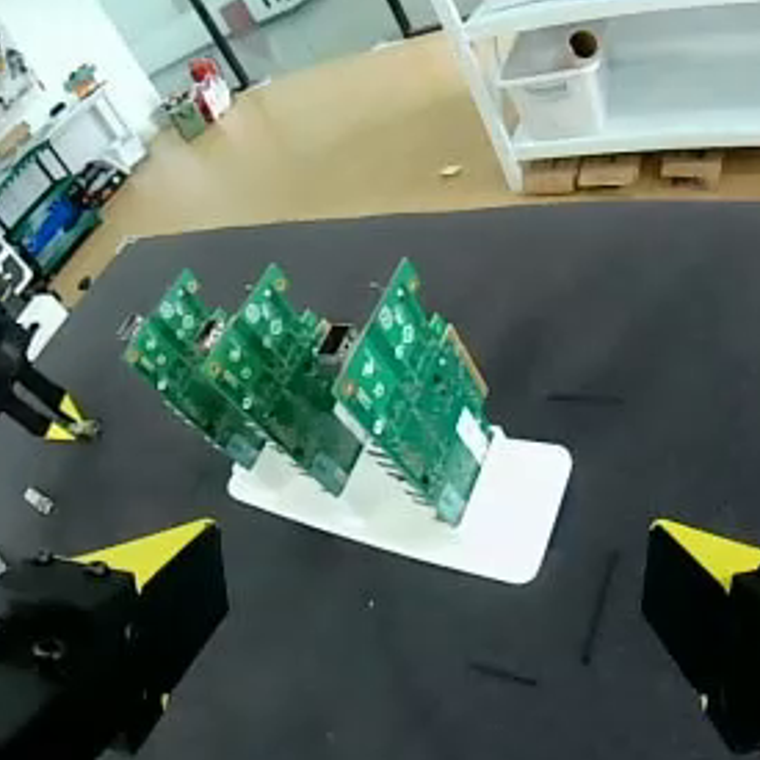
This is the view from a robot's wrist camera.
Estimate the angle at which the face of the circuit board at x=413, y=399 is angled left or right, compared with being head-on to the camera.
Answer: 57 degrees right
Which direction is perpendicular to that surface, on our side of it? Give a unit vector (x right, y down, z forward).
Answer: x=0.80, y=0.10, z=-0.59
